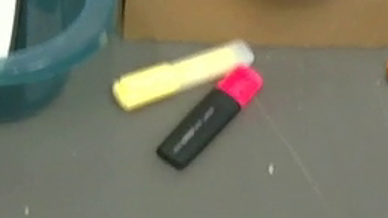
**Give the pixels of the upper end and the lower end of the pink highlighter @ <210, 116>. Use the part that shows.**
<254, 69> and <166, 162>

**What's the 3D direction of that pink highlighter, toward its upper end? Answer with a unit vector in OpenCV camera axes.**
x=0.59, y=-0.61, z=0.53

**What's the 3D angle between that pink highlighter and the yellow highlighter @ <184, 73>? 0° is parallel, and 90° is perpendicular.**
21 degrees

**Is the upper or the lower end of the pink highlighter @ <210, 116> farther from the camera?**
the upper end

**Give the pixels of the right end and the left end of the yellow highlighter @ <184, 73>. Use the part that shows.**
<251, 50> and <115, 97>

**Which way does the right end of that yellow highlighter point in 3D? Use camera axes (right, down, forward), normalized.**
x=0.83, y=-0.34, z=0.44

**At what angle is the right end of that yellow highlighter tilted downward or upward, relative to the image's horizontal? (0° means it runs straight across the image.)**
19 degrees upward

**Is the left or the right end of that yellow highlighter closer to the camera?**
the left end

